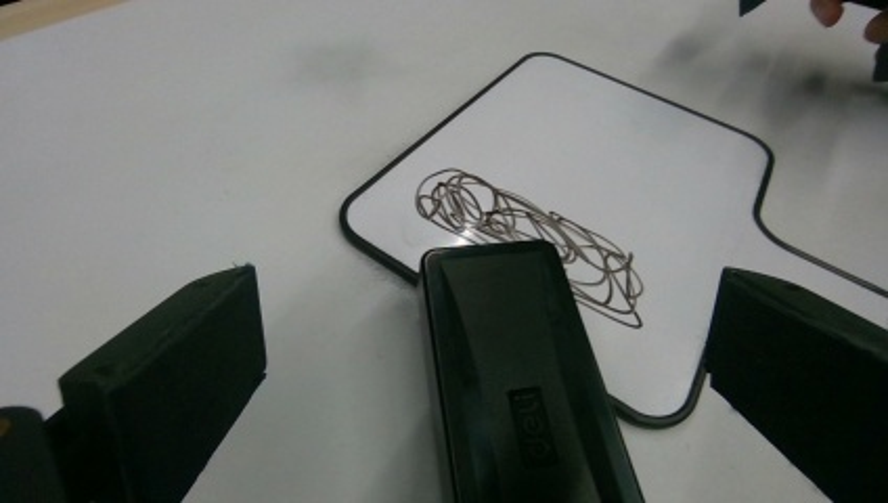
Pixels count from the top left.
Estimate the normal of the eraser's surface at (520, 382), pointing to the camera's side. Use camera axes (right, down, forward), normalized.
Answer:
x=0.08, y=-0.60, z=-0.80
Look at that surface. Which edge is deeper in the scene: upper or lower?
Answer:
upper
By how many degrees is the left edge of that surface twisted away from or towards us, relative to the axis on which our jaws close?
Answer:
towards by 5°
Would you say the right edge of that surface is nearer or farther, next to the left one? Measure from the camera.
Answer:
farther
